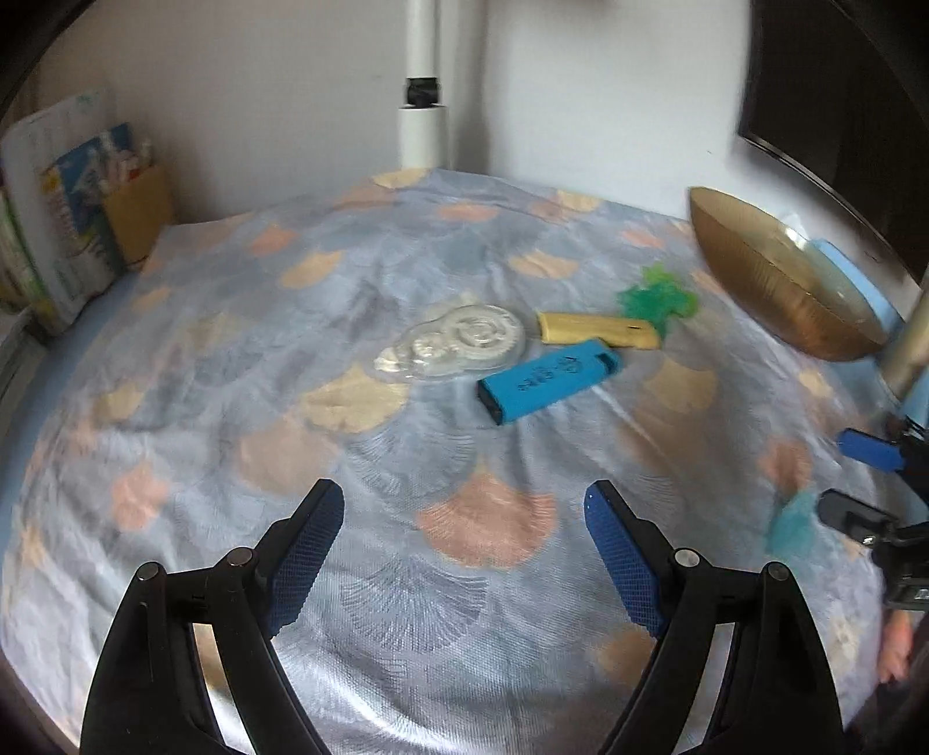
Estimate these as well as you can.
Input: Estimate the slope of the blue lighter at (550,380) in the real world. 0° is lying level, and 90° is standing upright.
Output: 0°
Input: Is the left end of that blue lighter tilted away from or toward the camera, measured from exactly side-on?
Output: Toward
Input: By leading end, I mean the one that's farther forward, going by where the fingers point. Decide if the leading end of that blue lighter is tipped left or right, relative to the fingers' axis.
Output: Right
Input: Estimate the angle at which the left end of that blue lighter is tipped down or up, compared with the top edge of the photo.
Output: 23° down
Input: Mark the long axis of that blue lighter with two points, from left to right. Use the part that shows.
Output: (483,409) and (617,350)
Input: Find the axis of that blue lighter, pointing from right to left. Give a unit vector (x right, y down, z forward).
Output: x=-0.88, y=0.33, z=-0.33
